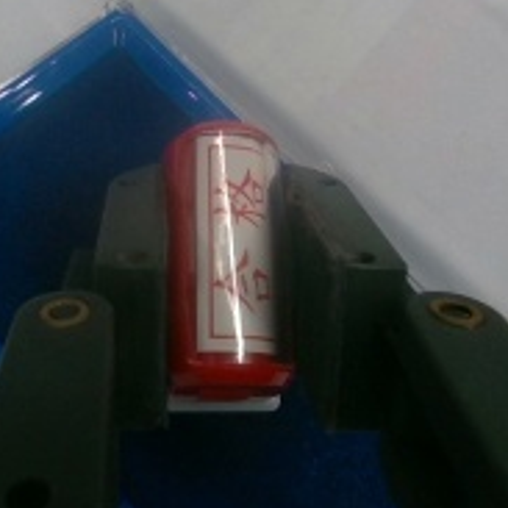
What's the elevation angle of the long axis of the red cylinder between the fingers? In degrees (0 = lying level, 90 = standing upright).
4 deg

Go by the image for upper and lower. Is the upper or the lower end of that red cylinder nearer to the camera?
lower

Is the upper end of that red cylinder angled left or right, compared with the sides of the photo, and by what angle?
1 deg left

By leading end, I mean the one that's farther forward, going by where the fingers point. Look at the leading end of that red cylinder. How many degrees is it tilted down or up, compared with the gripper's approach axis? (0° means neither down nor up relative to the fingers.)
46 deg up

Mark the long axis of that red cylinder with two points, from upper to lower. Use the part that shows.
column 220, row 124 and column 226, row 401

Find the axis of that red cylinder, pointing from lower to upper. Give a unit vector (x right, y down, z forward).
x=-0.03, y=-0.94, z=0.33

